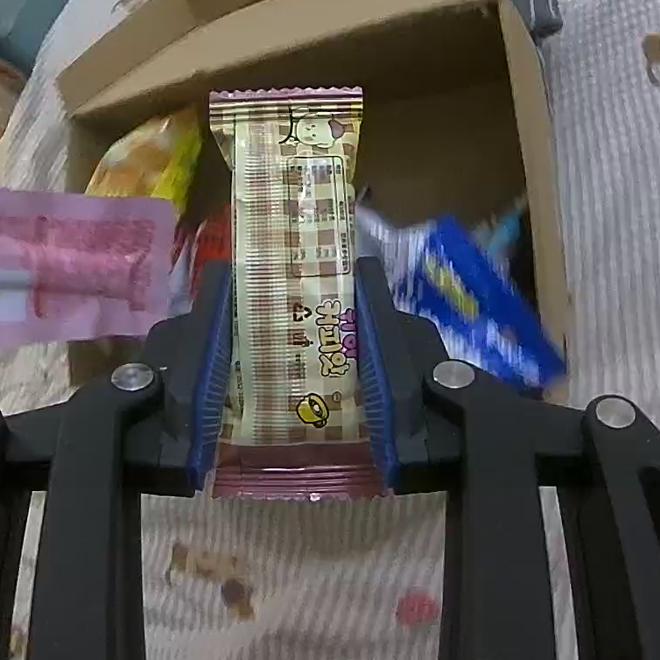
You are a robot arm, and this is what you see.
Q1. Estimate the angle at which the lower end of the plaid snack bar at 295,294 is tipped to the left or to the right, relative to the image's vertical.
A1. 1 degree right.

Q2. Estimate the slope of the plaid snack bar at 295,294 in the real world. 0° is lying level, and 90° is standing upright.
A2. 7 degrees.

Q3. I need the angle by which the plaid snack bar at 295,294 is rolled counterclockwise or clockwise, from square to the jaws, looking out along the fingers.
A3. 1 degree CCW.

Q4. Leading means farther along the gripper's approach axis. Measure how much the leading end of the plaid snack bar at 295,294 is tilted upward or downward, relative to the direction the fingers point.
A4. 49 degrees up.

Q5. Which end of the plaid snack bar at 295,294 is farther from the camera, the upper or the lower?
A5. Upper.

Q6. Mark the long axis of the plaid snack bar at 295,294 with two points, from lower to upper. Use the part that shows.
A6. 297,496 and 292,89

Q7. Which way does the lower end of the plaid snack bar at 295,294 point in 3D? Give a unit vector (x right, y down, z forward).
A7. x=0.03, y=1.00, z=-0.09

